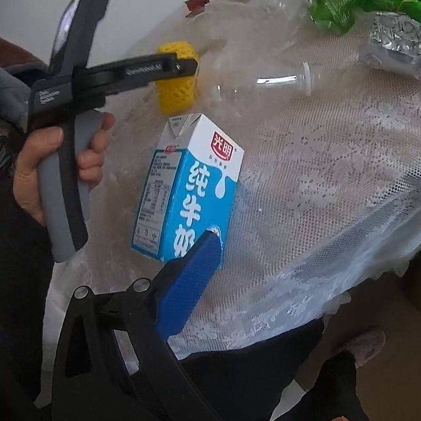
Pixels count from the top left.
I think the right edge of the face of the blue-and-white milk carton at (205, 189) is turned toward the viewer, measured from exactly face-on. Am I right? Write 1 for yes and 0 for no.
0

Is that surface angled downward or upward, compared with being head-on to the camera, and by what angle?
5 degrees downward.

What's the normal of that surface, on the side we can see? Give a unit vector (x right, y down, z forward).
x=0.74, y=0.10, z=-0.67

